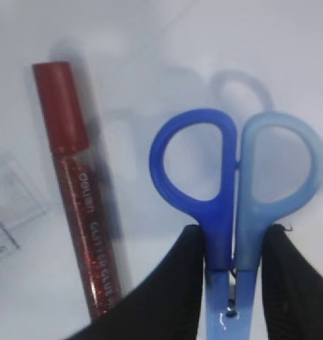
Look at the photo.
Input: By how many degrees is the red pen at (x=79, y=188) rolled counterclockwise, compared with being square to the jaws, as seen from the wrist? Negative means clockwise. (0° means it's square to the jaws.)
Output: 9
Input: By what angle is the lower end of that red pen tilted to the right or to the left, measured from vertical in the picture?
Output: right by 13 degrees
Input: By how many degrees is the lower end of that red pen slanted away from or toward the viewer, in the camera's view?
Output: away by 12 degrees
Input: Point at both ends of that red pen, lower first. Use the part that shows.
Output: (x=107, y=314) and (x=49, y=62)
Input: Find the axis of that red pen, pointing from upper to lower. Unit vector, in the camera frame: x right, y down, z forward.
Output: [0.18, 0.97, 0.18]
